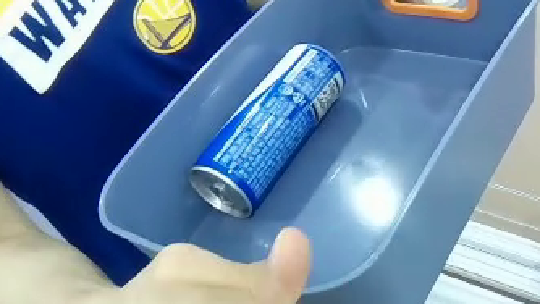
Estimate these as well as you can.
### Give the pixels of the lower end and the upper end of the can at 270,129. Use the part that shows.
214,207 and 329,53

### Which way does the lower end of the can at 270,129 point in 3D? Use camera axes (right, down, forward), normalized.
[-0.52, 0.74, -0.44]

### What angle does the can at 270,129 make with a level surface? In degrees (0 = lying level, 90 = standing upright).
1°

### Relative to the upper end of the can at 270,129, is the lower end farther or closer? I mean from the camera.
Closer

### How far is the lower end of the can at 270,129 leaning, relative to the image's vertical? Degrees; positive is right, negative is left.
-37

